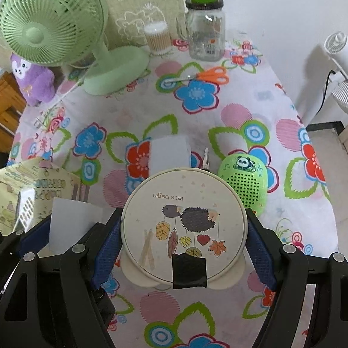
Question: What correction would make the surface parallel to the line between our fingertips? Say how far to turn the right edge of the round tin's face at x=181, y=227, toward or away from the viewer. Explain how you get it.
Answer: Normal (right, down, forward): x=-0.04, y=-0.52, z=-0.86
Line between the fingertips: x=1.00, y=0.00, z=-0.05
Result: 0°

